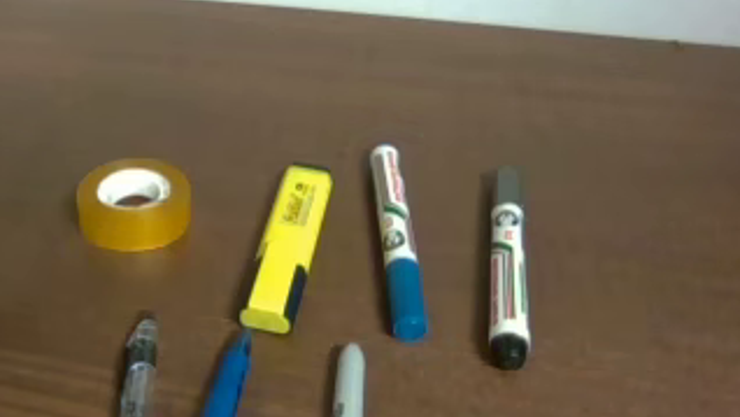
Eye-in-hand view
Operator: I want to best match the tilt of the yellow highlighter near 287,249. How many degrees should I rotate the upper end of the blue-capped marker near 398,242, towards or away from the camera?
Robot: Turn it 3° away from the camera
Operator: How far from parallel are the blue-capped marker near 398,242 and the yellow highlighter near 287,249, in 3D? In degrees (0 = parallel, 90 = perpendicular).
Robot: 11°
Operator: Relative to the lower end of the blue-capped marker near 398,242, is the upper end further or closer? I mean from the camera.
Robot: Further
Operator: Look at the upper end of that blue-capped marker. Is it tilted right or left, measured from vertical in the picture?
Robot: Left
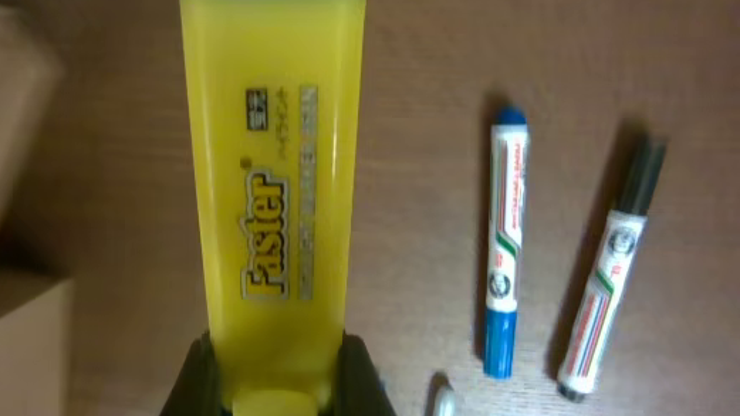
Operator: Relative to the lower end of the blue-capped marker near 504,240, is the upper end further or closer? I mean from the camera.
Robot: Closer
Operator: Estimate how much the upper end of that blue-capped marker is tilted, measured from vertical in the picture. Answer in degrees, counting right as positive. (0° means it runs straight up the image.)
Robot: 3
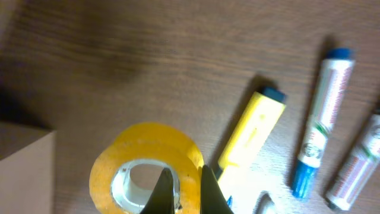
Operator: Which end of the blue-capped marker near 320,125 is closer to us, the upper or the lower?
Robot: Upper
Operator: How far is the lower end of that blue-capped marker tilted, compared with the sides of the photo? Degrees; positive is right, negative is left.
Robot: -18
